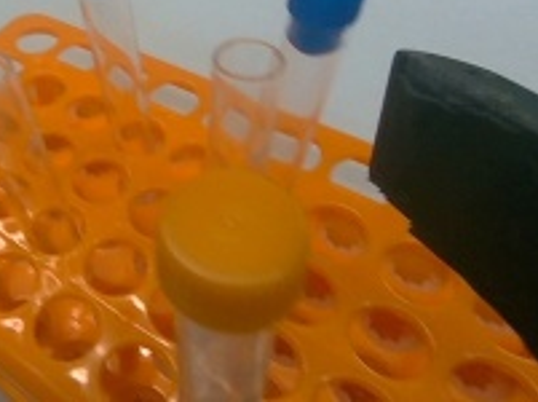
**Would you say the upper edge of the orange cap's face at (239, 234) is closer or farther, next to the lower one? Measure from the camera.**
Farther

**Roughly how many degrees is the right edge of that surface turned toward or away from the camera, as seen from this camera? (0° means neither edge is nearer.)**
6° away from the camera

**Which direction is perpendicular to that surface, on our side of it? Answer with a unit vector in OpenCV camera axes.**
x=0.12, y=-0.62, z=-0.78

